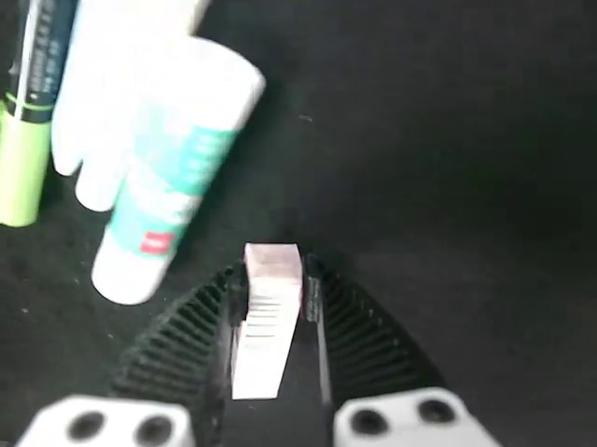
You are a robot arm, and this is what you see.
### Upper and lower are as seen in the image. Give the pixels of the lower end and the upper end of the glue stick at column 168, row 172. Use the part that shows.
column 113, row 301 and column 221, row 44

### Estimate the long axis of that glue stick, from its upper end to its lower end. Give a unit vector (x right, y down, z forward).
[-0.48, 0.71, 0.51]

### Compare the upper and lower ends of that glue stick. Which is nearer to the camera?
The upper end

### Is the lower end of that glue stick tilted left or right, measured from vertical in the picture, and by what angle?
Left by 23 deg

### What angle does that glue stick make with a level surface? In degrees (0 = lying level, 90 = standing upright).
2 deg

